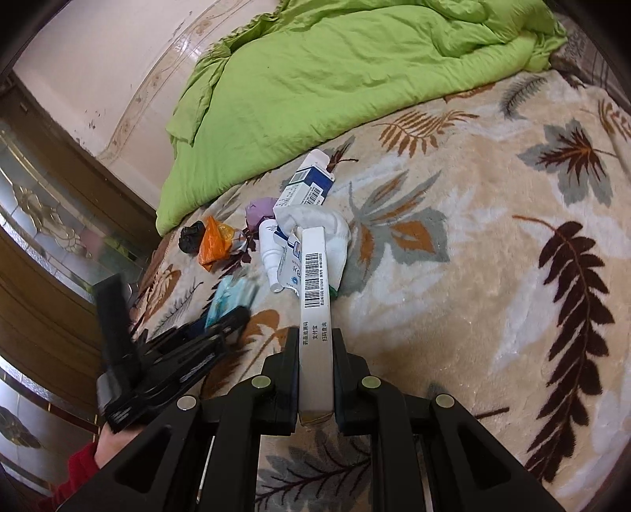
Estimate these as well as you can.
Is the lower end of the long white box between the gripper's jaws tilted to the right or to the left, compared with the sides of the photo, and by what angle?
Right by 1 deg
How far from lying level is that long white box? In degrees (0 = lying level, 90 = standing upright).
2 deg
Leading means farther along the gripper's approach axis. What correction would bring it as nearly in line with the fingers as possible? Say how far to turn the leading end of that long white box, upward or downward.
Turn it down by 37 deg
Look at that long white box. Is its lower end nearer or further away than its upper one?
Nearer
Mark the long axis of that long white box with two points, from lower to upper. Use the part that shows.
(317, 425) and (313, 226)
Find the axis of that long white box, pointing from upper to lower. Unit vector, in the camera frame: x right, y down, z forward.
[0.02, 0.74, -0.67]
